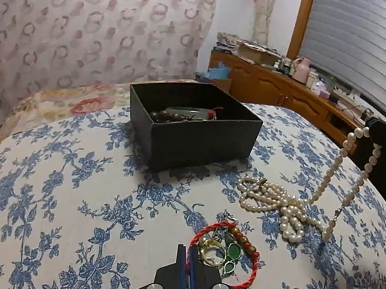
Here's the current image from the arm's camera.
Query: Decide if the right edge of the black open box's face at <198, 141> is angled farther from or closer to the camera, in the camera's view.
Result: farther from the camera
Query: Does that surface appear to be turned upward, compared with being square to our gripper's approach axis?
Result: no
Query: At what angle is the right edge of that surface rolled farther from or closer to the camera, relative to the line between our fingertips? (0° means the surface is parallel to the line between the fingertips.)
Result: farther from the camera by 22°
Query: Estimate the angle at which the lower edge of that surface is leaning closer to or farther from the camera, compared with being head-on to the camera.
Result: farther from the camera by 39°
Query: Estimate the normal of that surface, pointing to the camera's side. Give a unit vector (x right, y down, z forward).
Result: (0.39, 0.58, -0.71)
